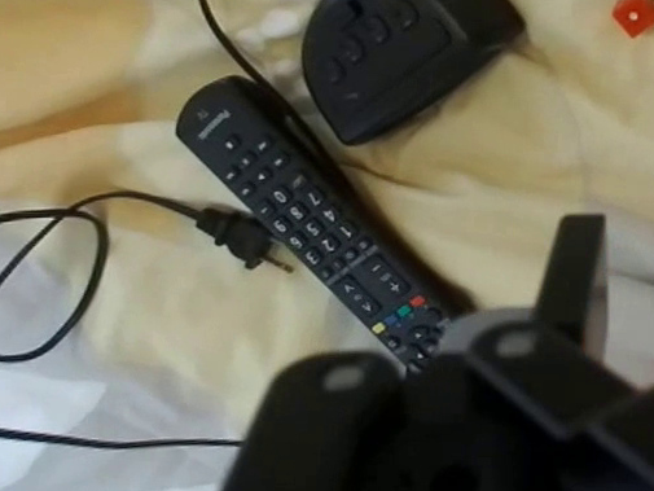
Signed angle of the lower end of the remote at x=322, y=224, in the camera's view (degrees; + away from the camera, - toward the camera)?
2
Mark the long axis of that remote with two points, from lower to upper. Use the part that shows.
x=440, y=347 and x=196, y=92
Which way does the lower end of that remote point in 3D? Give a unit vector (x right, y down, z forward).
(0.67, 0.74, 0.06)
